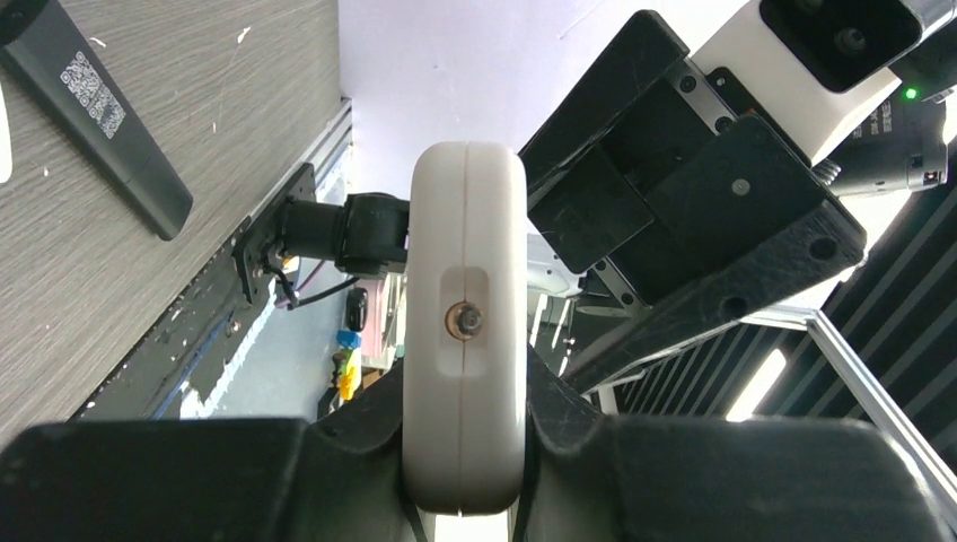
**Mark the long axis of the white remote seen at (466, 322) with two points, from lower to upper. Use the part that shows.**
(459, 514) and (473, 142)

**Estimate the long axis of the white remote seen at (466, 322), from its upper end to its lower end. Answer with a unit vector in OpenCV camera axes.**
(-0.04, 0.99, -0.13)

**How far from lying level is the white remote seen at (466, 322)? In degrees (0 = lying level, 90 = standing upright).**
5°

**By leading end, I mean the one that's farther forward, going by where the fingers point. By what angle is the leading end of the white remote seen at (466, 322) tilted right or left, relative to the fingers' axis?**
Right by 2°

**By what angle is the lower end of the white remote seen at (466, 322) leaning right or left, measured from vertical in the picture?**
Left by 2°

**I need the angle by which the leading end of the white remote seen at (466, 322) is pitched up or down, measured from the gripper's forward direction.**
Up by 33°

